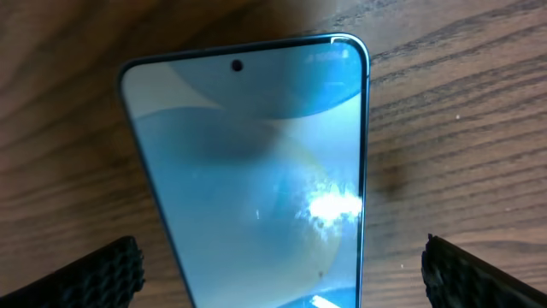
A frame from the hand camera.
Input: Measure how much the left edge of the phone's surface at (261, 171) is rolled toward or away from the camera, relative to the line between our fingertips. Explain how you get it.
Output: Normal (right, down, forward): x=-0.01, y=0.41, z=-0.91
Line between the fingertips: x=1.00, y=0.01, z=0.00
Result: 0 degrees
